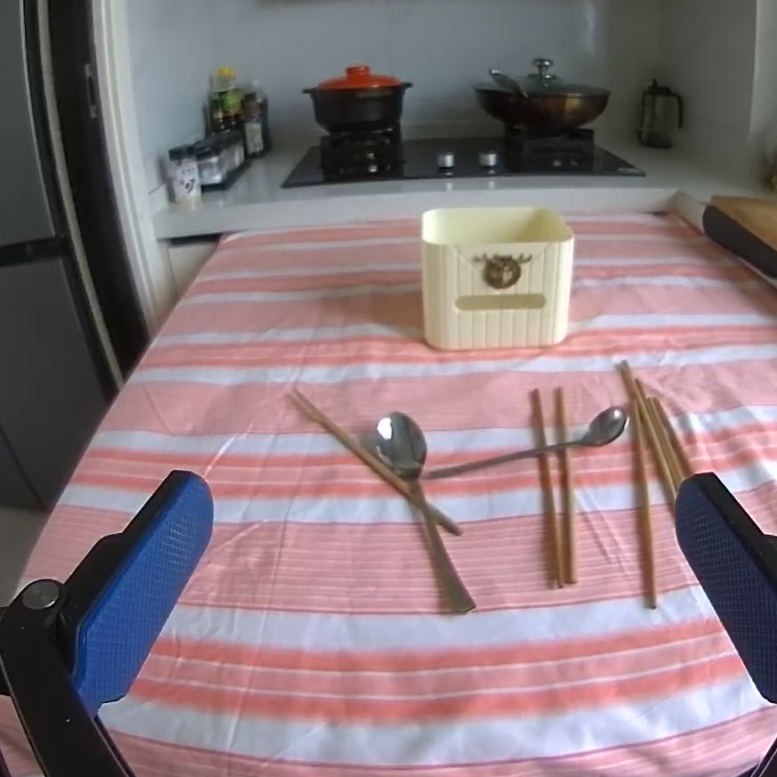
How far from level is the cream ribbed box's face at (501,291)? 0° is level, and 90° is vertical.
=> 90 deg
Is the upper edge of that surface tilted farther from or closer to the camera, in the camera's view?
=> Closer to the camera
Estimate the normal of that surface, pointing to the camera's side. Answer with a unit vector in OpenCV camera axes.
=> (-0.05, 0.58, -0.81)
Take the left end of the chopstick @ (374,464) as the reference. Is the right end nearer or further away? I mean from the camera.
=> Nearer
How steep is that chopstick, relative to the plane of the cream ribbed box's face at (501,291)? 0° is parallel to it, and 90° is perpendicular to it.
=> 49 deg
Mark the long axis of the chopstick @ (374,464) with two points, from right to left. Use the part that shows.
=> (459,534) and (291,390)
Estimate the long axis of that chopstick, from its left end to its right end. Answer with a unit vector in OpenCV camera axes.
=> (0.62, 0.43, -0.66)
